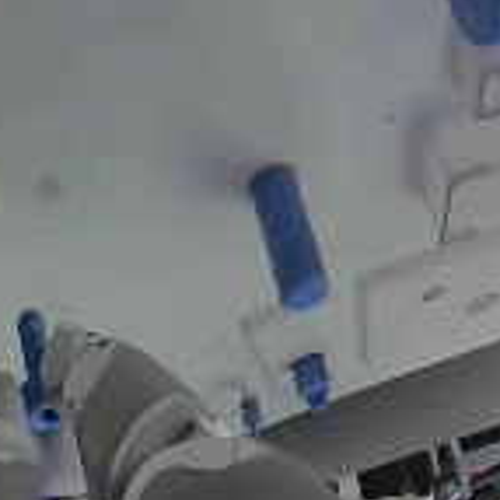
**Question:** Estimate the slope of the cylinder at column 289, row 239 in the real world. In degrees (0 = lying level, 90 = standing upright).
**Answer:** 89 degrees

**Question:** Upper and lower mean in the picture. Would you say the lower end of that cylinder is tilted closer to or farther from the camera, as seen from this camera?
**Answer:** closer

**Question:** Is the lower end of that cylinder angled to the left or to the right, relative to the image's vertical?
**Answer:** right

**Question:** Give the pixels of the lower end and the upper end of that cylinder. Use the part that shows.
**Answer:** column 310, row 308 and column 266, row 170

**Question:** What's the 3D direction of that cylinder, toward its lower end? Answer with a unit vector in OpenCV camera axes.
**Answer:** [0.29, 0.83, -0.48]

